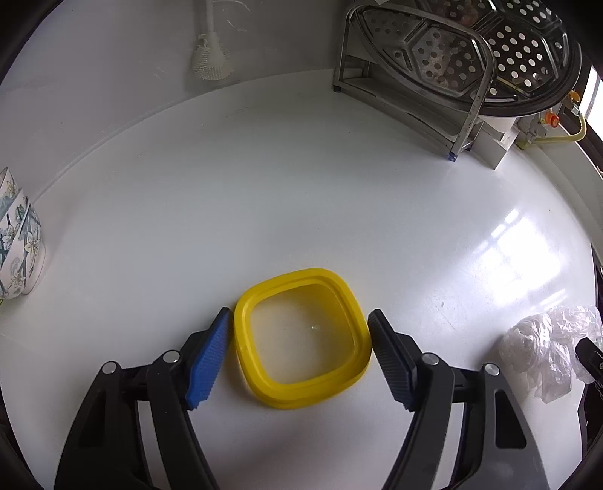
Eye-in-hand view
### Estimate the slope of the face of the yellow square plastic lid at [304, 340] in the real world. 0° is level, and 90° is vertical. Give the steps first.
Normal (right, down, forward): x=0.03, y=-0.53, z=-0.85
Up: x=0.04, y=-0.54, z=-0.84
Result: 1°

